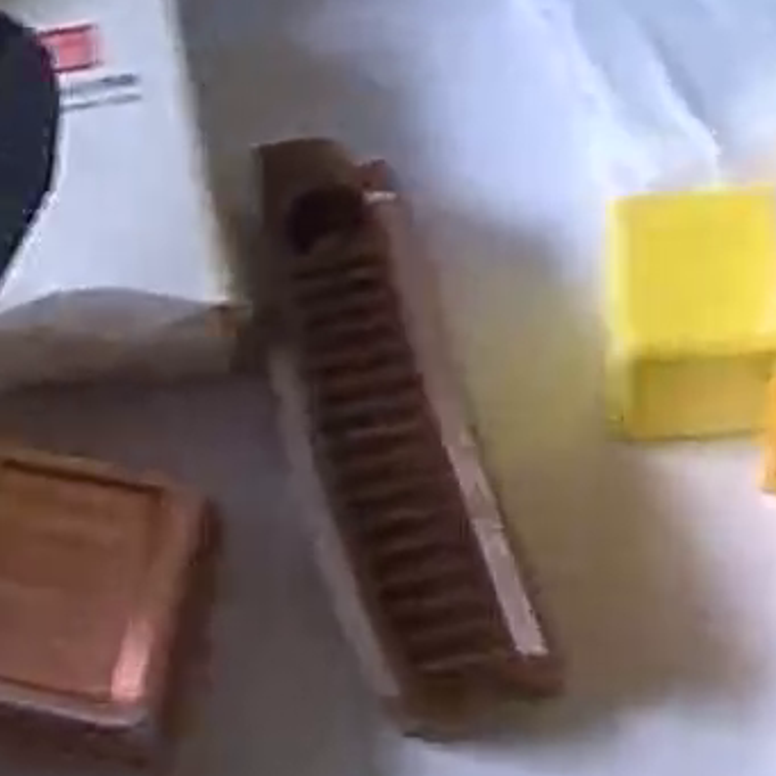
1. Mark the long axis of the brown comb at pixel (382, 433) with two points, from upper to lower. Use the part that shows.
(307, 137) and (471, 721)
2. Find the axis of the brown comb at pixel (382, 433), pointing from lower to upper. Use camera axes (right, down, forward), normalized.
x=-0.21, y=-0.83, z=0.51
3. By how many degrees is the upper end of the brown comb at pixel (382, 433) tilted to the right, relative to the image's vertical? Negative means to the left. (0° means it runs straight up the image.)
-16
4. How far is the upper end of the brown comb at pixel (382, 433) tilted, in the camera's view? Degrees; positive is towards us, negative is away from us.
-31
